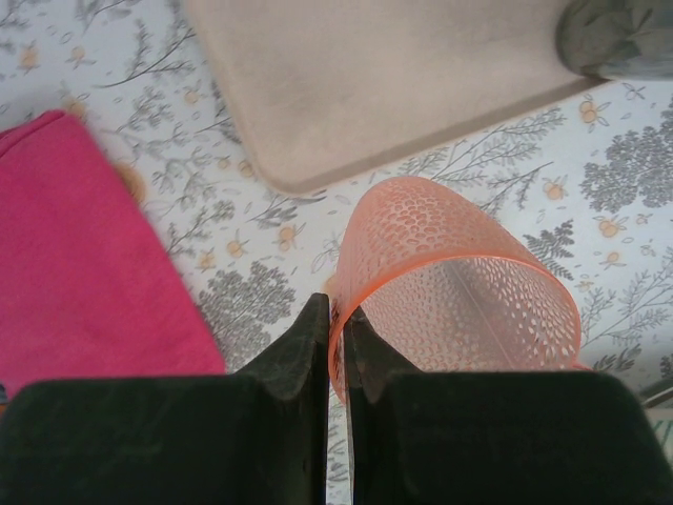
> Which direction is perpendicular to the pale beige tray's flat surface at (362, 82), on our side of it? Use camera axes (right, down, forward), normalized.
x=-0.02, y=0.32, z=-0.95
